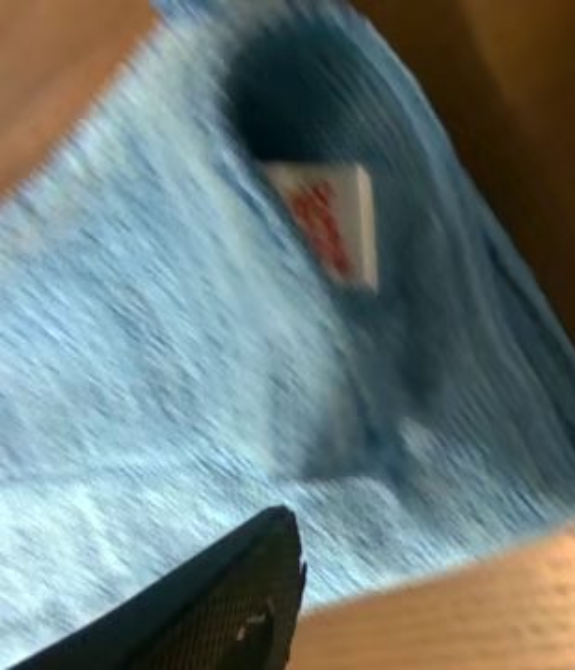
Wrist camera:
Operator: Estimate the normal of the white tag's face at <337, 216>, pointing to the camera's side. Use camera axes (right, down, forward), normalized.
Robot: x=-0.63, y=0.16, z=-0.76
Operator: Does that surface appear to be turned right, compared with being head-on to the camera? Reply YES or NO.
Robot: NO
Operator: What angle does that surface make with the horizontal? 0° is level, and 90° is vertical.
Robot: 8 degrees
